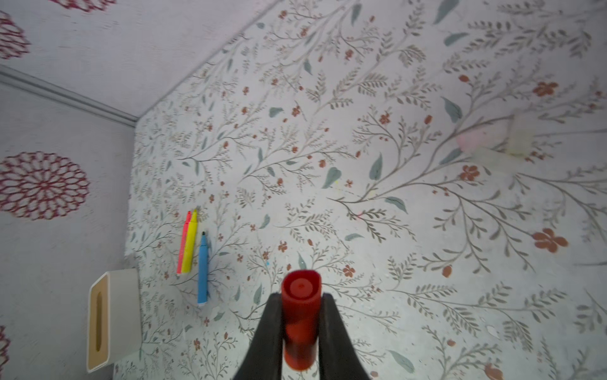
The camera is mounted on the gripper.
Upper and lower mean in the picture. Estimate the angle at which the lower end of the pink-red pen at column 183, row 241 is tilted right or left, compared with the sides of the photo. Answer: Left by 10°
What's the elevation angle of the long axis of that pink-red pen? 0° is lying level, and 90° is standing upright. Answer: 2°
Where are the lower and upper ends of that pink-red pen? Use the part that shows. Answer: column 177, row 273 and column 188, row 211
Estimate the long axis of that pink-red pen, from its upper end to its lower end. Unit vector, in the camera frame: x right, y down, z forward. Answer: [-0.09, 0.98, -0.15]
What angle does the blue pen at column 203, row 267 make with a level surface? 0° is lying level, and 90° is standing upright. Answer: 1°
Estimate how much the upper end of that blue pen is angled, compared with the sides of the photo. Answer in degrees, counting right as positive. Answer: 1
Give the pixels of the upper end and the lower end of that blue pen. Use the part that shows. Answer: column 204, row 231 and column 202, row 305
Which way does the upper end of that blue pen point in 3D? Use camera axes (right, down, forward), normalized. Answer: [-0.09, -0.97, 0.23]
